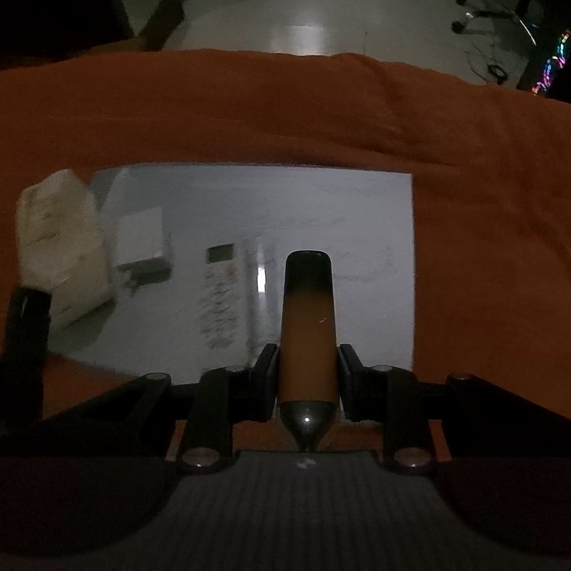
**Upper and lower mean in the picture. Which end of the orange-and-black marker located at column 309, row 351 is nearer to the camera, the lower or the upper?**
Lower

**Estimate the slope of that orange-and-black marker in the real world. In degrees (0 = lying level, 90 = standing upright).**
22°

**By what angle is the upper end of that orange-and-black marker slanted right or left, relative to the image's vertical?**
1° right

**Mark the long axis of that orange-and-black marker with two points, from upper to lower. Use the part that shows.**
column 310, row 250 and column 308, row 451

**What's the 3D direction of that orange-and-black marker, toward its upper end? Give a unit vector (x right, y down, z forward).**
x=0.06, y=-0.77, z=0.64

